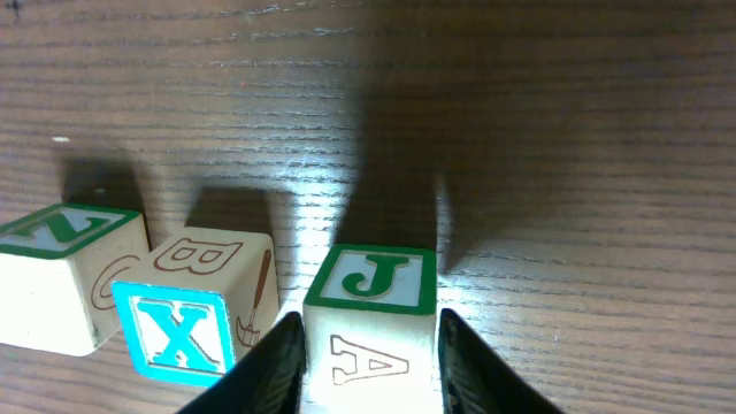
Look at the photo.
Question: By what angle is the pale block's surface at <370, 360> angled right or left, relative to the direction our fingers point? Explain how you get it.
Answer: Normal (right, down, forward): (-0.12, 0.30, -0.95)
Fingers: (0.00, -0.42, 0.91)
Result: 7° left

